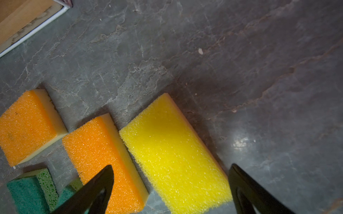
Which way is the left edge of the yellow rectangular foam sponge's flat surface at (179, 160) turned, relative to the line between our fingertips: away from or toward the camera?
Away
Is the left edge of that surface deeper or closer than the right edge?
Deeper
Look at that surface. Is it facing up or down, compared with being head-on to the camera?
Down
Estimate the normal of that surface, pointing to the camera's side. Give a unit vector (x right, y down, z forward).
[-0.22, 0.17, -0.96]
